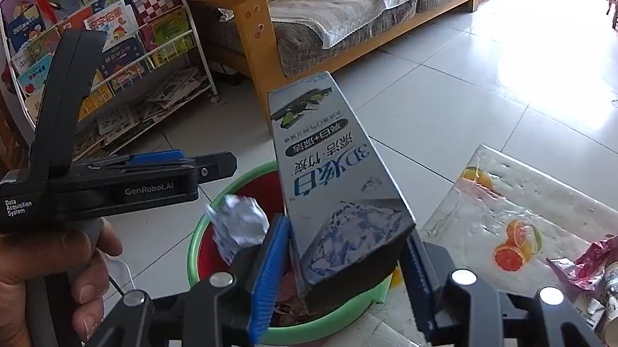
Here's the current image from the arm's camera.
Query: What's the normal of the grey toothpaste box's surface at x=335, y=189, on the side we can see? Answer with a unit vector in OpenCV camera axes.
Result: x=-0.46, y=-0.63, z=-0.63
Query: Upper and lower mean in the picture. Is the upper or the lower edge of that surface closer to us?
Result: Lower
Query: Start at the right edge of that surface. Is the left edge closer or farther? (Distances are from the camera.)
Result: Farther
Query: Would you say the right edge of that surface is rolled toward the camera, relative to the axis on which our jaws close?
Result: Yep
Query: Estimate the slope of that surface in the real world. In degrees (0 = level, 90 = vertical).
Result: 18 degrees
